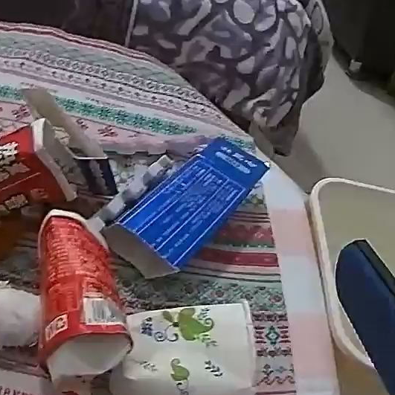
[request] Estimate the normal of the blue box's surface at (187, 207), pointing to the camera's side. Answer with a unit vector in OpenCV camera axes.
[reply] x=0.27, y=-0.70, z=-0.67
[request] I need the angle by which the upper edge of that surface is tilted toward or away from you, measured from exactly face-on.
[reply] Away by 45 degrees.
